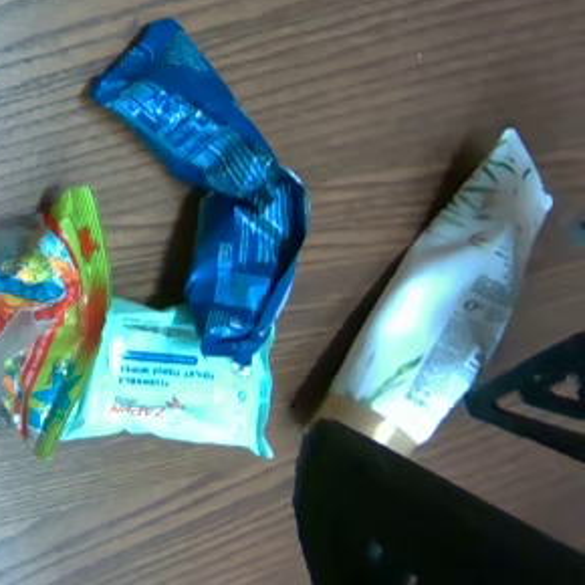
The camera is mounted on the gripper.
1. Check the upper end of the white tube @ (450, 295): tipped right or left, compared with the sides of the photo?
Right.
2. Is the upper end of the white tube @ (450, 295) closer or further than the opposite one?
Further.
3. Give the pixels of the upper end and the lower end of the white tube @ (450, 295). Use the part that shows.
(531, 134) and (376, 443)
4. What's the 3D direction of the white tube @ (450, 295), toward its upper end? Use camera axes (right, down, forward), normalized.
[0.43, -0.82, 0.38]
